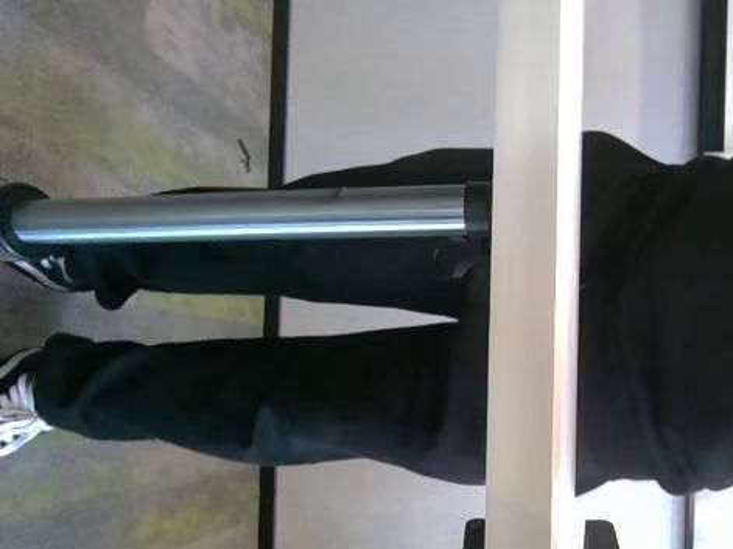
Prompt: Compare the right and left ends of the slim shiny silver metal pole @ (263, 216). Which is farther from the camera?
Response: left

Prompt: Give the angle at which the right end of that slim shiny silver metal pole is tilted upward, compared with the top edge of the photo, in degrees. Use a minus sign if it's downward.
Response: 2

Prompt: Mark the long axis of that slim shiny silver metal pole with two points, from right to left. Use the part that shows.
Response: (467, 208) and (10, 225)

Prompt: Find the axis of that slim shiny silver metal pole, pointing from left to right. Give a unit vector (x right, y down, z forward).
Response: (0.92, -0.03, -0.40)

